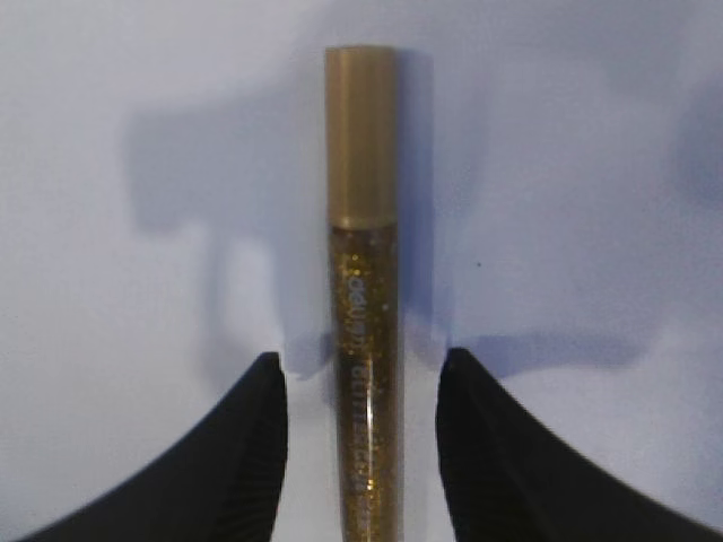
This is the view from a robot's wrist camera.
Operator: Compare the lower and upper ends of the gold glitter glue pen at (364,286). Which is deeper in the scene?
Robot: Lower
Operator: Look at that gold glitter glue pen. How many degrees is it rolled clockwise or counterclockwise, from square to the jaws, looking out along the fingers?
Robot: Counterclockwise by 2°
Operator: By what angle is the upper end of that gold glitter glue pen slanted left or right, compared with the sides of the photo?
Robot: Left by 2°
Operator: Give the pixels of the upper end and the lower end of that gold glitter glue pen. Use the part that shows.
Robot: (356,46) and (372,541)
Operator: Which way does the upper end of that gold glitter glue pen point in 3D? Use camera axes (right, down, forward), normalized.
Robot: (-0.03, -0.93, -0.36)
